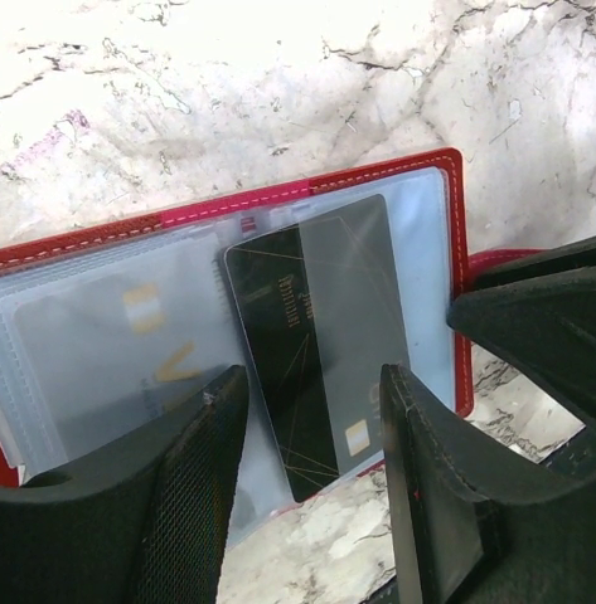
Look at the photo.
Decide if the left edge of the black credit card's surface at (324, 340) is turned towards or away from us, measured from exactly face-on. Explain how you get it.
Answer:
Normal (right, down, forward): x=0.51, y=0.21, z=-0.84
Result: towards us
